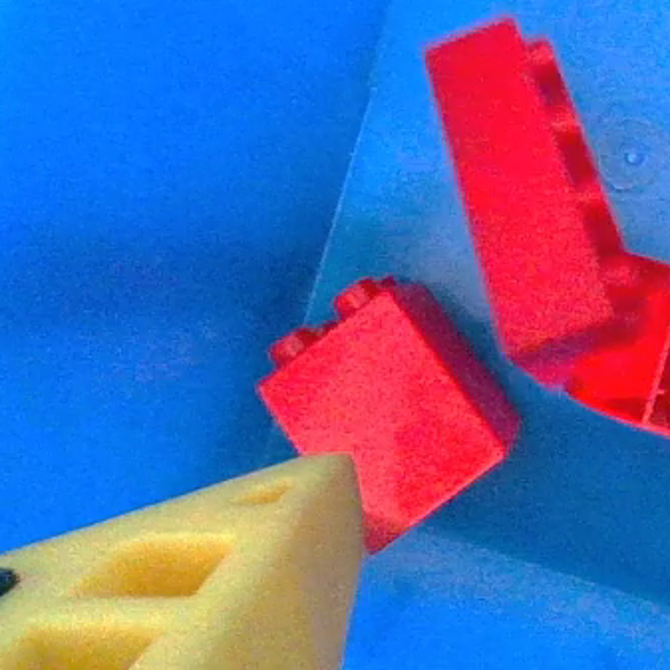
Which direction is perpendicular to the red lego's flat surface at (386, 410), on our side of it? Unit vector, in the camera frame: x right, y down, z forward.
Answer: [-0.32, 0.03, -0.95]
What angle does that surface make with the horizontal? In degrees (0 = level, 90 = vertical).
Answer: 3 degrees
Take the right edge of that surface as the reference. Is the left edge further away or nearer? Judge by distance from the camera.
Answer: further away
